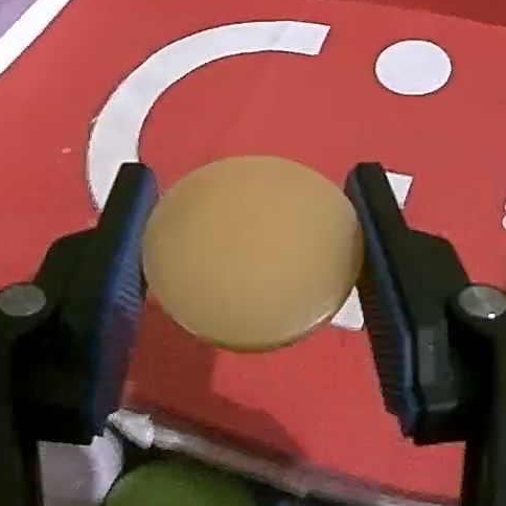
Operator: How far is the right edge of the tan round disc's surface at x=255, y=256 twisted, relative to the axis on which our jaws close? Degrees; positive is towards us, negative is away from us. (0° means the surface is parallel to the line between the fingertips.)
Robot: 3
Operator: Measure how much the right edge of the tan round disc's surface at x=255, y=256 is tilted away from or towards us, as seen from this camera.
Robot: towards by 2 deg
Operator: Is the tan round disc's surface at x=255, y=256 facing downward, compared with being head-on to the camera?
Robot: no
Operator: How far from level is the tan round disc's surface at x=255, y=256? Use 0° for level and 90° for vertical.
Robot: 6 deg
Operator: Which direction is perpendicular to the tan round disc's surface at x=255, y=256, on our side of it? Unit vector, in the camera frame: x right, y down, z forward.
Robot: (-0.03, -0.42, -0.91)
